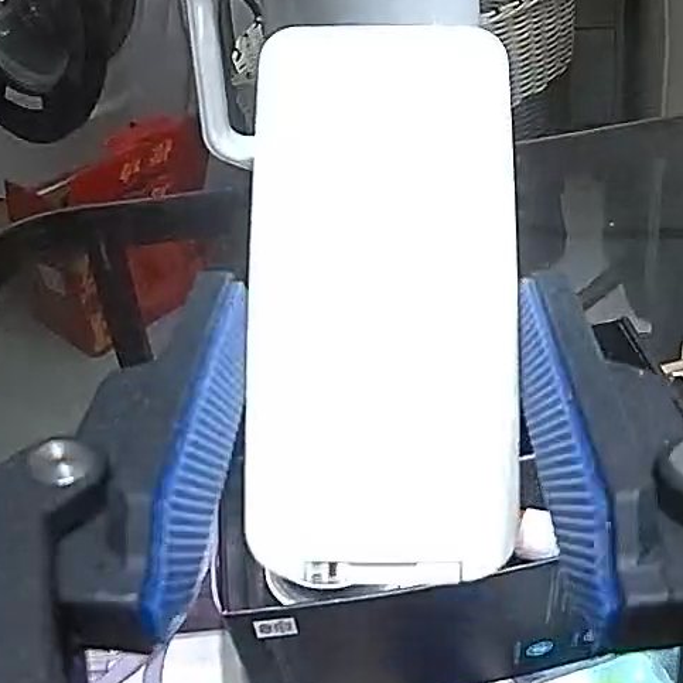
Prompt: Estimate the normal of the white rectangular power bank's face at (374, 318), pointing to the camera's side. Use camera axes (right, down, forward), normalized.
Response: [-0.09, -0.06, -0.99]

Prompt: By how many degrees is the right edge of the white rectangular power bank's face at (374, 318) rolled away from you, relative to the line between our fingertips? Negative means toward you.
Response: -3

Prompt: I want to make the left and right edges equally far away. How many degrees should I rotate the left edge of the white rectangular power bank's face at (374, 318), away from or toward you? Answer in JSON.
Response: {"turn": "toward", "degrees": 3}

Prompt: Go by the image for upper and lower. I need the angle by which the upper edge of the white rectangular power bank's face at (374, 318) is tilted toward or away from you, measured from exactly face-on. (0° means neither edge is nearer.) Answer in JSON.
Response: {"direction": "away", "degrees": 5}

